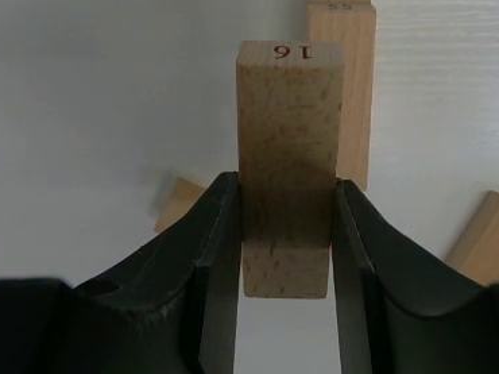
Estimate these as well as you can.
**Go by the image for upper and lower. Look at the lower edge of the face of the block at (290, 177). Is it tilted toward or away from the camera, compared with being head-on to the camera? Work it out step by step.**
Normal (right, down, forward): (-0.08, 0.60, -0.79)
Result: away

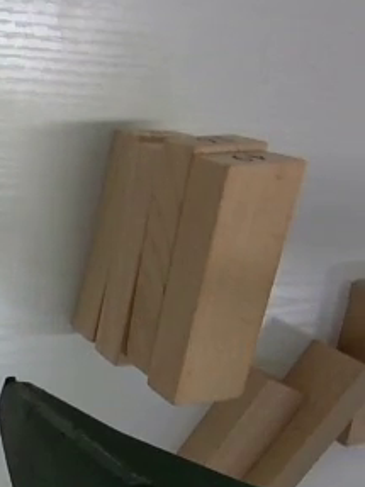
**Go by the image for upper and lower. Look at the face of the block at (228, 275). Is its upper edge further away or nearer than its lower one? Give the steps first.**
Normal (right, down, forward): (0.58, 0.31, -0.76)
Result: nearer

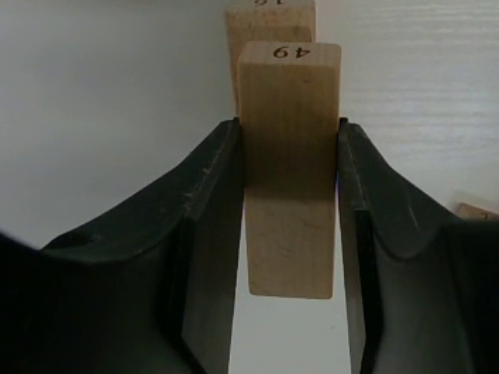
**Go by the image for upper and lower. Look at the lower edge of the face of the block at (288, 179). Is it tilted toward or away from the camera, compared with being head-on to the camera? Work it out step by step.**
Normal (right, down, forward): (-0.16, 0.58, -0.80)
Result: away

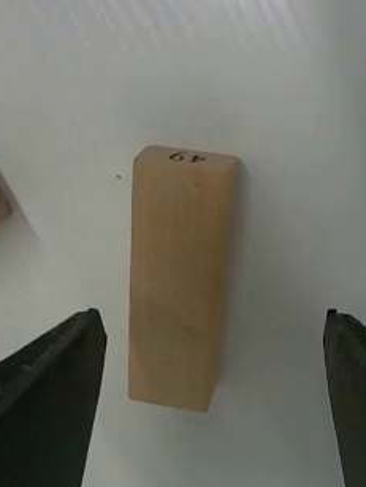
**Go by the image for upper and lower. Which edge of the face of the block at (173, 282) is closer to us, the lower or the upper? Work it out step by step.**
Normal (right, down, forward): (-0.24, 0.41, -0.88)
Result: upper

